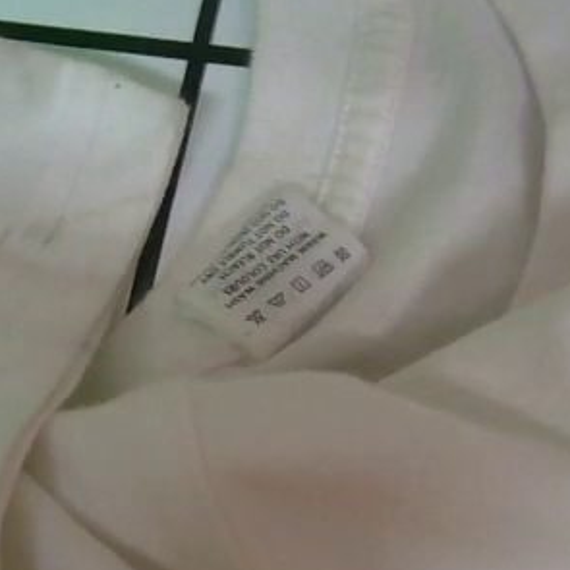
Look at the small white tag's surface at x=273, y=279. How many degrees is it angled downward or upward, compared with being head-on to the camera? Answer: 25° up
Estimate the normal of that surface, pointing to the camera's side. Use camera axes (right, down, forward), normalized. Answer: x=-0.11, y=-0.41, z=-0.91
